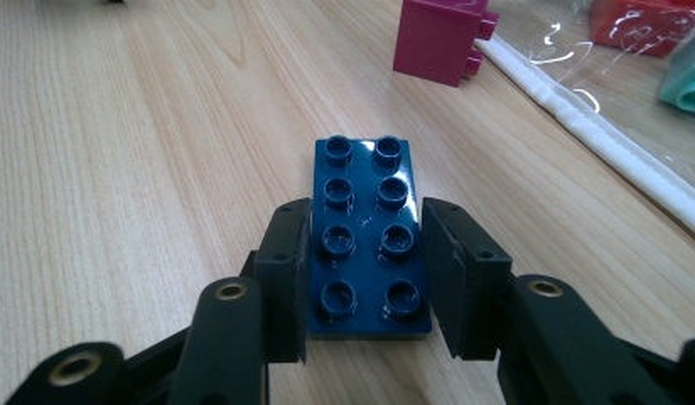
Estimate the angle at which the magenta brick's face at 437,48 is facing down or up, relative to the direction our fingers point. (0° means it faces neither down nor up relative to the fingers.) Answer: 40 degrees down.
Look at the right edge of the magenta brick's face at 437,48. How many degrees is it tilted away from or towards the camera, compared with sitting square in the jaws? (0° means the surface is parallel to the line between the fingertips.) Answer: 22 degrees towards.
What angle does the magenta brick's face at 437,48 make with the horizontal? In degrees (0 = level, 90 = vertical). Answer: 89 degrees.
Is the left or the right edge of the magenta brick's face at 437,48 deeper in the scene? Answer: Left.
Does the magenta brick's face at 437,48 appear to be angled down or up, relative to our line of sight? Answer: Down.
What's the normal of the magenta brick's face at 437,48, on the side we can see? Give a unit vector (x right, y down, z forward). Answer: (-0.35, 0.79, -0.51)
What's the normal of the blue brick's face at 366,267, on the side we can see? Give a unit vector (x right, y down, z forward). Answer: (0.00, -0.53, -0.85)
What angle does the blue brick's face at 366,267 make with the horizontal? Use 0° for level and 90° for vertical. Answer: 1 degree.
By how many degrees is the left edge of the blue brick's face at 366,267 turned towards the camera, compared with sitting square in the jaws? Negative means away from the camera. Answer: -2
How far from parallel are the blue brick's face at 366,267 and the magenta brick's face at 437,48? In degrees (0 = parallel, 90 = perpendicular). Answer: 90 degrees.
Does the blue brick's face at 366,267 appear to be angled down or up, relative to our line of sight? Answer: Up.
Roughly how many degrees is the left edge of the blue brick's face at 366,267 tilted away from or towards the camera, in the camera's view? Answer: 3 degrees towards.
